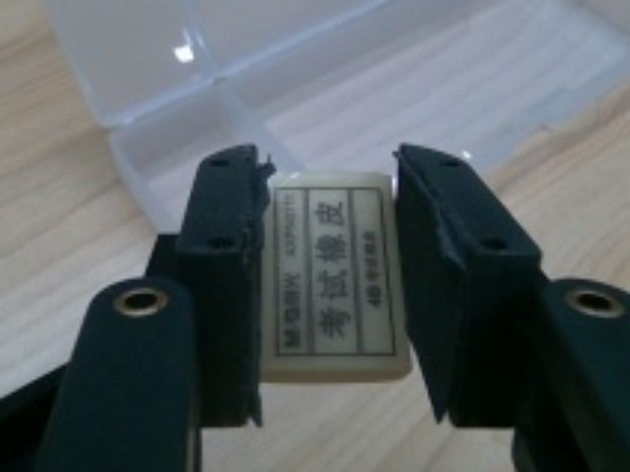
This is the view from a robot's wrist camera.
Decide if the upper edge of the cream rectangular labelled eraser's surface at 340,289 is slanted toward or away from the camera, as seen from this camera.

away

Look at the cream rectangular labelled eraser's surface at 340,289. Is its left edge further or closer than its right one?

closer

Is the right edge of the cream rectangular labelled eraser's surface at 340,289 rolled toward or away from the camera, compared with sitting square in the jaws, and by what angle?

away by 2 deg

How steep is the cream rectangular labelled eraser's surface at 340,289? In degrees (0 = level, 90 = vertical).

2 deg

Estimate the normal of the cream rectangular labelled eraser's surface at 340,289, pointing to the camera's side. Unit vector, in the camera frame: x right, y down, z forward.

(0.10, -0.50, -0.86)

